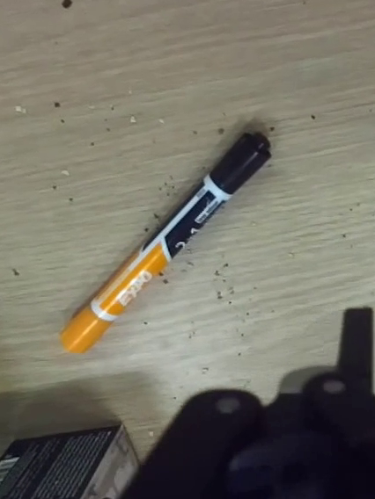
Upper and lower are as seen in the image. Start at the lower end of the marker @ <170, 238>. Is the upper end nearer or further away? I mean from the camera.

Nearer.

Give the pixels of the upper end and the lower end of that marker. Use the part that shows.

<265, 136> and <66, 349>

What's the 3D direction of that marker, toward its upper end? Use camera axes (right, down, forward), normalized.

[0.59, -0.65, -0.47]

